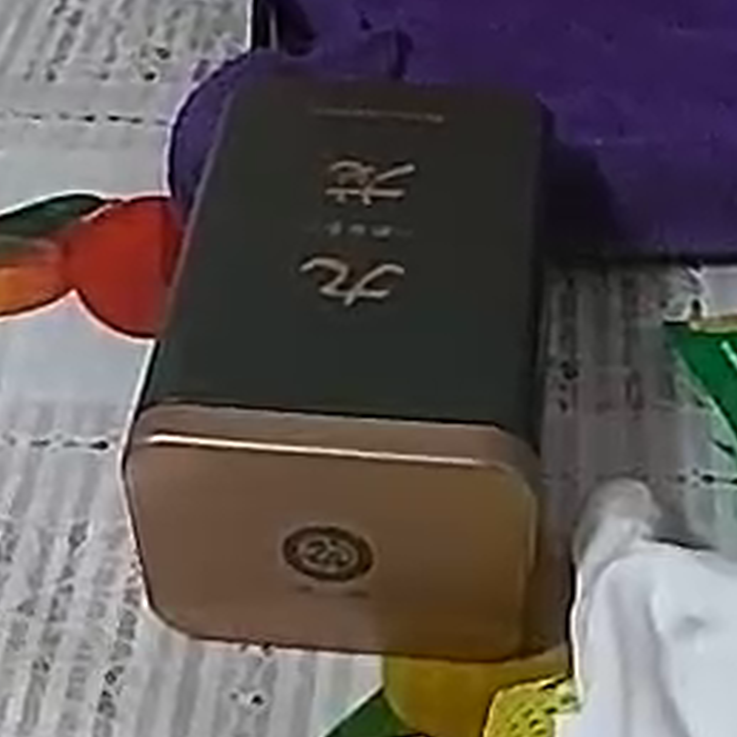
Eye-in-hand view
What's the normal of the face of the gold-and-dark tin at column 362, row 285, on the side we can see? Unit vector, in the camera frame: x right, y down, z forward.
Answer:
x=-0.02, y=-0.70, z=-0.71
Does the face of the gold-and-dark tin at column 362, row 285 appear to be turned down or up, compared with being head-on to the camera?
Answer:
up
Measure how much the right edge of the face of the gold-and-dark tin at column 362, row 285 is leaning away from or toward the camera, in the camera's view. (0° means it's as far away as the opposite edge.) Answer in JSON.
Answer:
{"direction": "toward", "degrees": 2}
